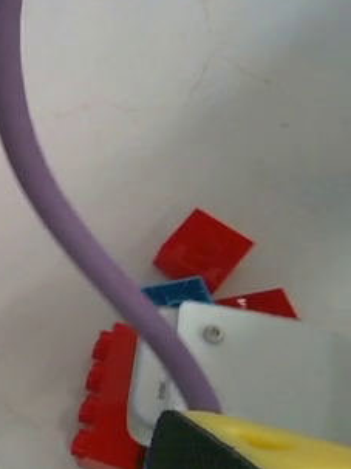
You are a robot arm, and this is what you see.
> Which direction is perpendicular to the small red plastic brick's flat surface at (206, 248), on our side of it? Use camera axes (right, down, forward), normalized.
[0.24, -0.41, -0.88]
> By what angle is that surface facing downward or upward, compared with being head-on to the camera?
24 deg upward
